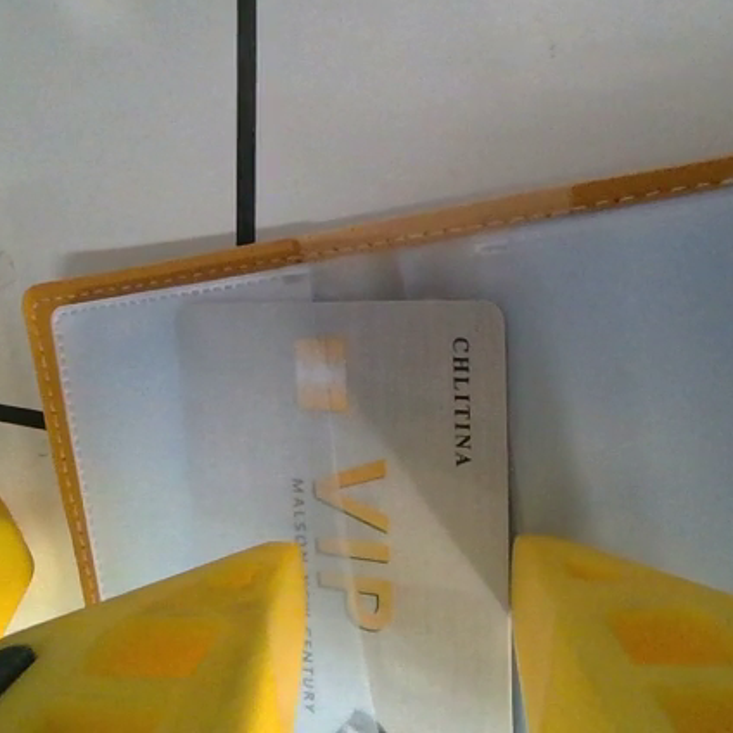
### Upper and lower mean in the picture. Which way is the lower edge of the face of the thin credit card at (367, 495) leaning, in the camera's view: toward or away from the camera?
away from the camera

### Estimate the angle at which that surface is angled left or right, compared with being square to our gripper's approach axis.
25 degrees left

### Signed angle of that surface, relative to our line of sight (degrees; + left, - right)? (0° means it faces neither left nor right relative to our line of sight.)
27

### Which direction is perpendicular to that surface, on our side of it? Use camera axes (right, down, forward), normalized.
x=-0.44, y=0.15, z=-0.89

